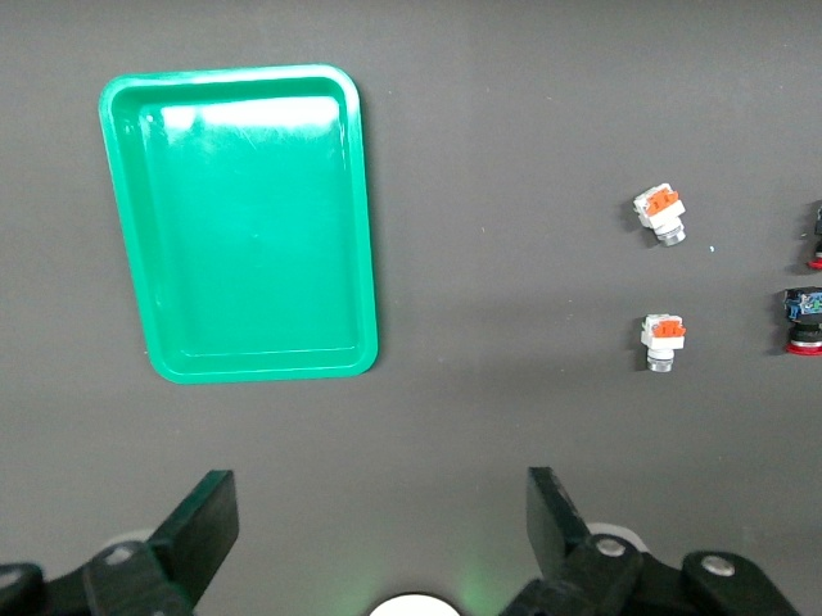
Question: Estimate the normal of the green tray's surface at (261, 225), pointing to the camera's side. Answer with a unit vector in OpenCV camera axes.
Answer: x=0.00, y=0.25, z=-0.97

